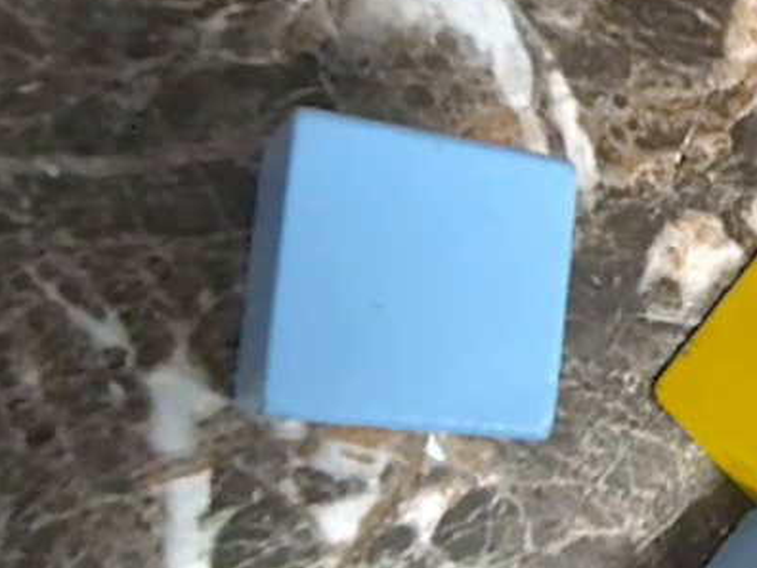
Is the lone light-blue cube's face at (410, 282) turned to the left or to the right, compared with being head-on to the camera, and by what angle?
to the right by 10°

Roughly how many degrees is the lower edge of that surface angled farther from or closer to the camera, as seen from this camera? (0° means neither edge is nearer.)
closer to the camera by 3°

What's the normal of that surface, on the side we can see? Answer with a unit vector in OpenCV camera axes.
x=0.16, y=-0.06, z=-0.99

